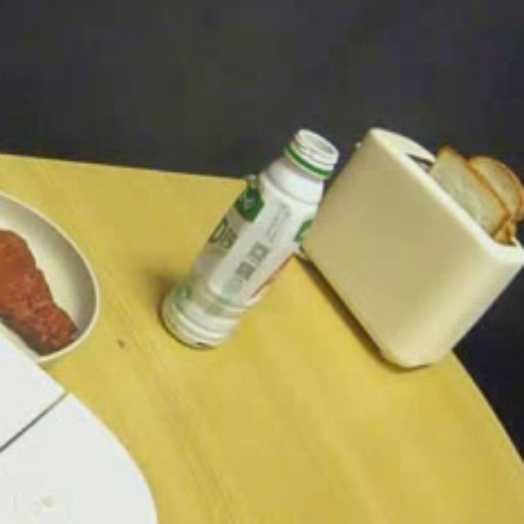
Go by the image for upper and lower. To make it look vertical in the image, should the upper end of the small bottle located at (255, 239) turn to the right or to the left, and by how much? Turn it to the left by 35°.
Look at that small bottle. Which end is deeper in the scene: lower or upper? The lower end.
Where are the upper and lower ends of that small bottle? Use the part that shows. (322, 135) and (178, 338)
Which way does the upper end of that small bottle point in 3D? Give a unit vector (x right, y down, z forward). [0.55, -0.77, -0.32]
